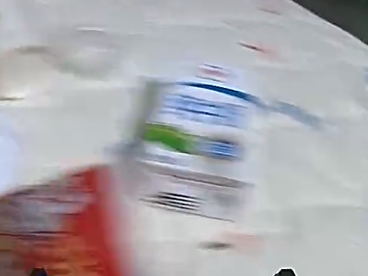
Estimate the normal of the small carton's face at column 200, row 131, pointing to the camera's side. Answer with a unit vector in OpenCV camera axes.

[0.14, -0.68, -0.72]

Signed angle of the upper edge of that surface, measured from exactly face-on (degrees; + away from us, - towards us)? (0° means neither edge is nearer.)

45

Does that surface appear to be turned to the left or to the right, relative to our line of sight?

to the right

